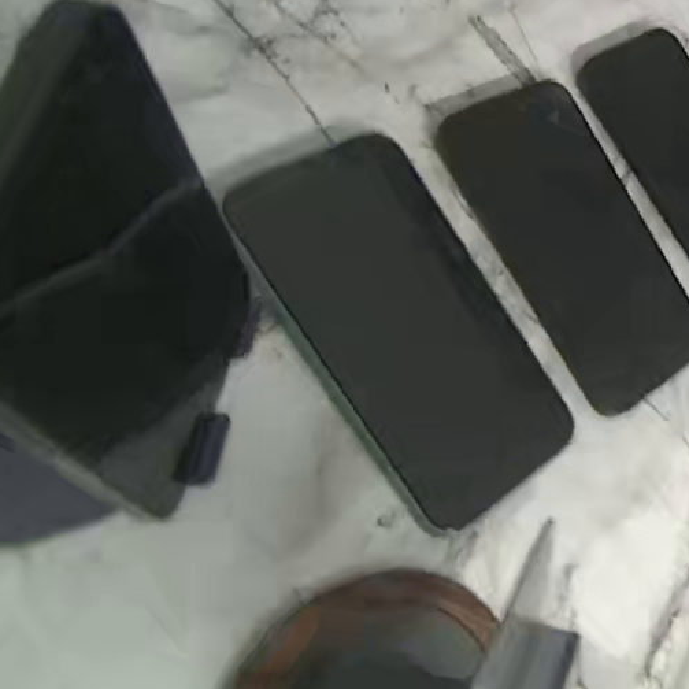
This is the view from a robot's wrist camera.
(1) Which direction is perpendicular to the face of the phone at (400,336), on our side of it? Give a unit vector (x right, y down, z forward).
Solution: (0.27, -0.26, -0.93)
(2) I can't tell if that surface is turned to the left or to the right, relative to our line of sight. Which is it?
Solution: to the right
